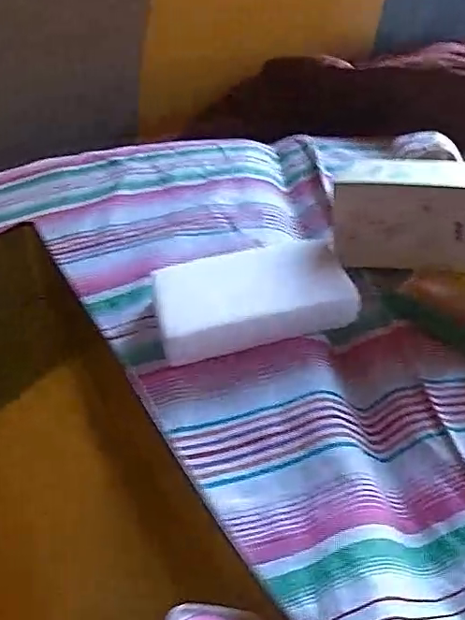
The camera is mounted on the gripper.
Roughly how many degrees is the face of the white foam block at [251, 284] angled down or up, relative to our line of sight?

Up by 51°.

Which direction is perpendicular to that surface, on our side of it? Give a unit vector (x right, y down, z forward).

[-0.02, -0.75, -0.67]

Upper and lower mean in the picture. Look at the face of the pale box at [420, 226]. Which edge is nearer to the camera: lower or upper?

Upper.

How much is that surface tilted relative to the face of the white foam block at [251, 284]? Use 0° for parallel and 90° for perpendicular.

76°.

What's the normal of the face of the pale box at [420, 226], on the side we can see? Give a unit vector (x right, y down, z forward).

[-0.38, 0.42, -0.82]

